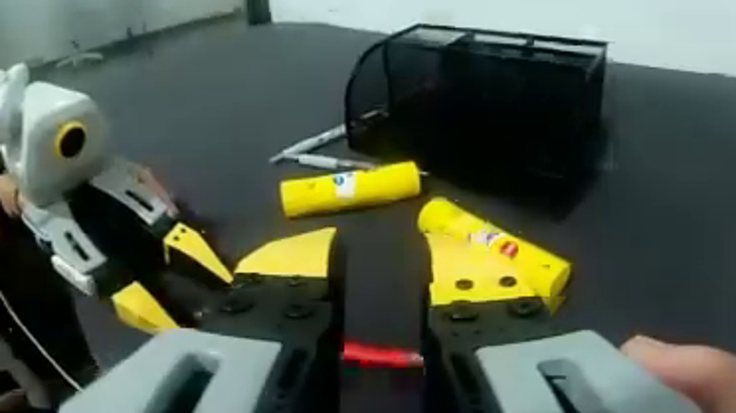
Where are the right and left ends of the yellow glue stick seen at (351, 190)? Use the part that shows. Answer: (419, 177) and (282, 201)
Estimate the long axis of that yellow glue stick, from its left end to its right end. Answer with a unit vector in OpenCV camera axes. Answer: x=0.98, y=-0.19, z=0.06
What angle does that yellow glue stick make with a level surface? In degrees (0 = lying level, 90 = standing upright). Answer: 0°
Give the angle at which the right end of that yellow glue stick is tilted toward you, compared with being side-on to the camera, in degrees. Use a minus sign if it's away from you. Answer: -2
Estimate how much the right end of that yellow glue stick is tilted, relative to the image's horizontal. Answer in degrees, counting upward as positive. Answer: 10
